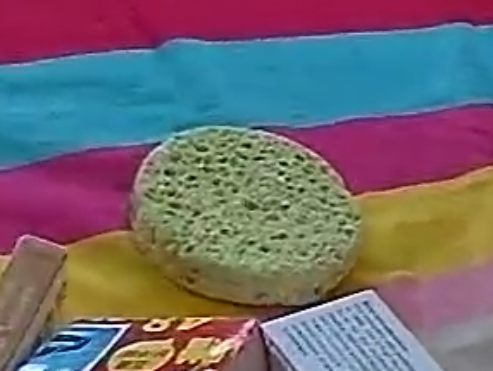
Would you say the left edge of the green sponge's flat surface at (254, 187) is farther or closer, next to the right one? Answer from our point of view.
Closer.
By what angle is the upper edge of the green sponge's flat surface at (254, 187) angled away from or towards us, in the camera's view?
Away by 51 deg.
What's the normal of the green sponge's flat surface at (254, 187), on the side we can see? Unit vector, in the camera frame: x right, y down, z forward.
(0.20, -0.76, -0.61)
